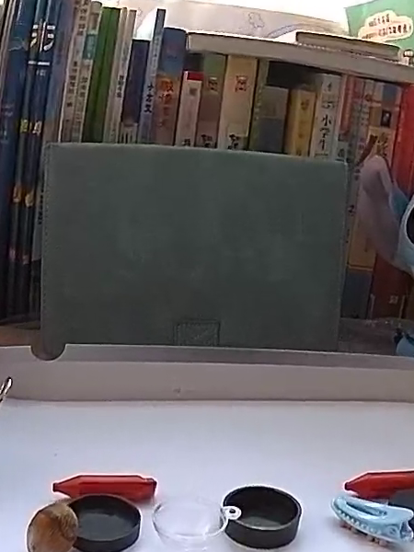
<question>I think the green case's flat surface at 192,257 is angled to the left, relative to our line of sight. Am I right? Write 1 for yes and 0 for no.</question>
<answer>0</answer>
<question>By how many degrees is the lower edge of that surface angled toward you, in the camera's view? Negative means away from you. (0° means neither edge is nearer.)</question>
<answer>2</answer>
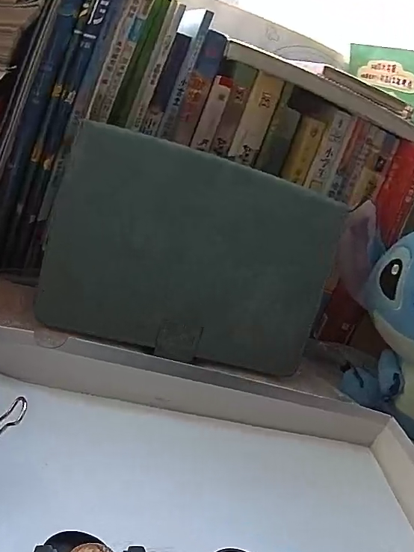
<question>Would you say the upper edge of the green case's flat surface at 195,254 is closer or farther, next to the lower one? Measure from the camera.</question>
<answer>closer</answer>
